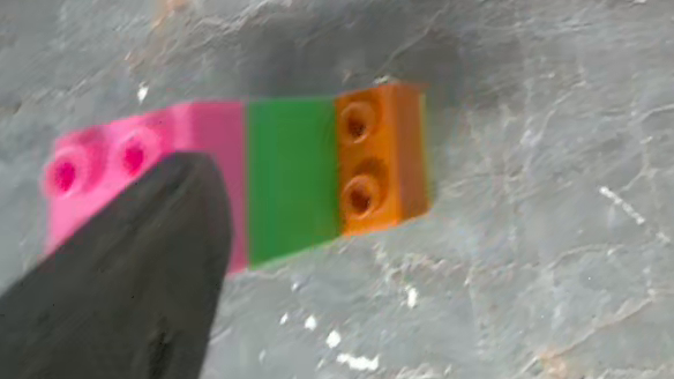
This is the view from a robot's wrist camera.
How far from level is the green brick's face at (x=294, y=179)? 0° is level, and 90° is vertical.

89 deg

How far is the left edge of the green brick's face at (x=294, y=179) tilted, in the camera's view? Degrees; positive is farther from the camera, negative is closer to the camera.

-57

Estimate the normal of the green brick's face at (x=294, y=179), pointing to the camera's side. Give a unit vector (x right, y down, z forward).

(0.85, -0.11, -0.51)

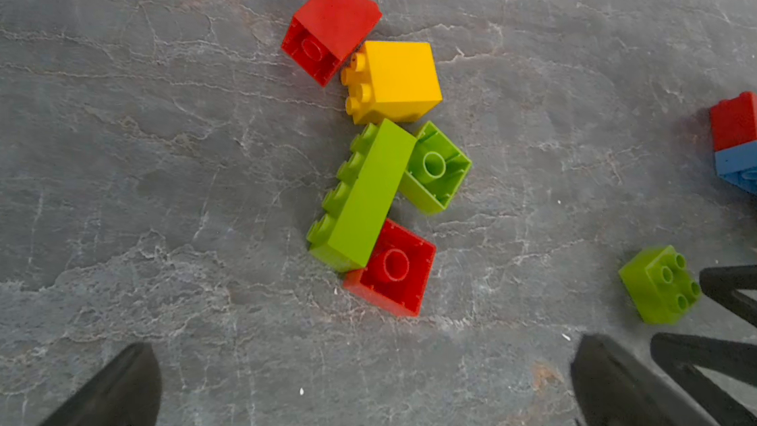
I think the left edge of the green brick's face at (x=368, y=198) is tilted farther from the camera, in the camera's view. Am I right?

no

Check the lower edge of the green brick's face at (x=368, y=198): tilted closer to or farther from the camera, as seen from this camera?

closer

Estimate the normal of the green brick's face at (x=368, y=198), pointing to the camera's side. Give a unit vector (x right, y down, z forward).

(0.40, -0.17, -0.90)

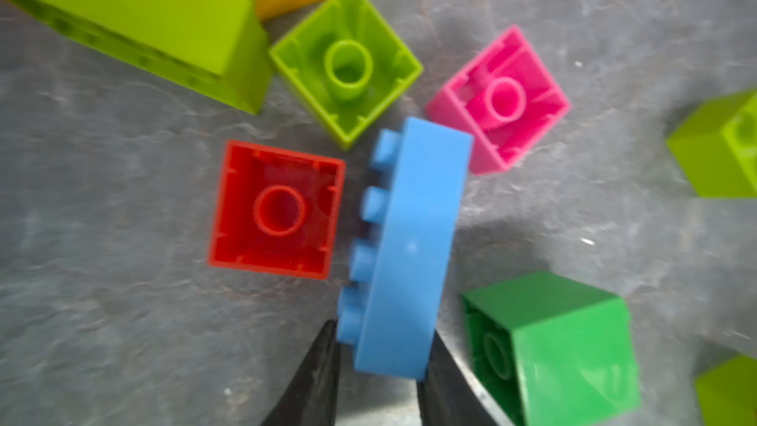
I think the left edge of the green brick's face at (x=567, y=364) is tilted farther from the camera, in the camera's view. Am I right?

no

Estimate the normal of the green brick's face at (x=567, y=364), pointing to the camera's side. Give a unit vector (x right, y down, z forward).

(0.15, 0.03, -0.99)

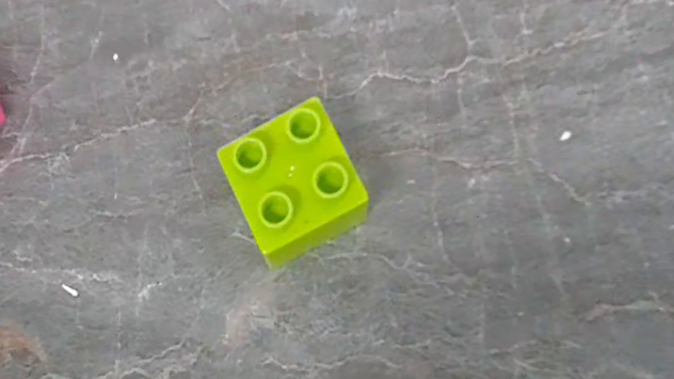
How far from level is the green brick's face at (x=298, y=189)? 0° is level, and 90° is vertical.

1 deg

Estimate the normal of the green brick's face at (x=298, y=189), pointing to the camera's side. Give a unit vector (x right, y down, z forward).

(-0.02, -0.31, -0.95)

